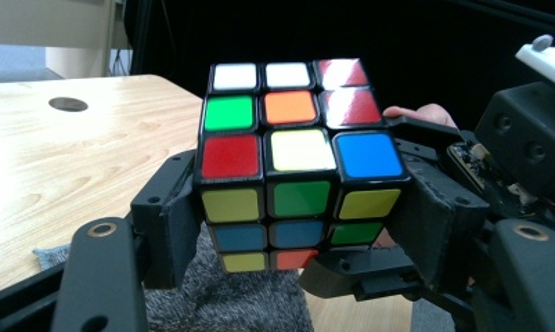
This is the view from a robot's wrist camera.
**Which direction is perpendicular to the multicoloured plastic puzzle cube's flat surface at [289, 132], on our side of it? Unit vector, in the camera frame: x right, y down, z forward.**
(0.00, -0.62, -0.78)

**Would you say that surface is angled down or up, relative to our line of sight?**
Up.

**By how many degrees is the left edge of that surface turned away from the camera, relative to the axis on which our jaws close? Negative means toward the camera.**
2

